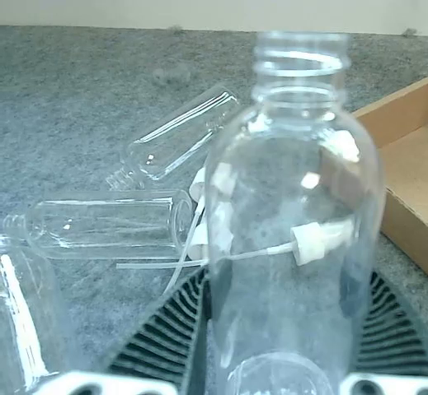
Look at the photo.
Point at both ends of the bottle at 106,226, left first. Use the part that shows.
4,230 and 192,223
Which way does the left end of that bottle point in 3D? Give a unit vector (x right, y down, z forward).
(-0.97, 0.04, 0.24)
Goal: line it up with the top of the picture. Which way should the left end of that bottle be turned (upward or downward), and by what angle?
Turn it up by 2°
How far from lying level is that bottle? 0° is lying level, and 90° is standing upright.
0°
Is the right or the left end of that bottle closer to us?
Right
